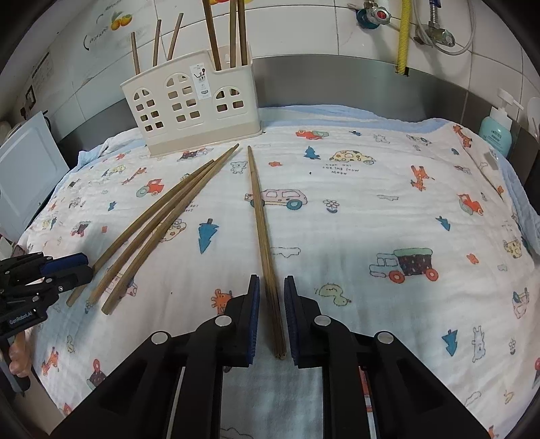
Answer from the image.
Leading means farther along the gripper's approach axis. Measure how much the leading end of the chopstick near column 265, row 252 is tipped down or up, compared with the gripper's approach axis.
35 degrees up

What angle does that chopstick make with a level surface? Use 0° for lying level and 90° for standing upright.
1 degree

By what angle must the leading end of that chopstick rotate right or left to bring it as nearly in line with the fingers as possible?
turn it 10 degrees right

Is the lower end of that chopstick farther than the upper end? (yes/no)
no

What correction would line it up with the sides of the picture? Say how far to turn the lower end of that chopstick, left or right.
turn it 9 degrees left

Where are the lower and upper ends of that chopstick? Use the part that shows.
column 282, row 359 and column 250, row 145

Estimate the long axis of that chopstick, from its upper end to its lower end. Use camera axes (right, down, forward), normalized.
[0.14, 0.73, -0.67]

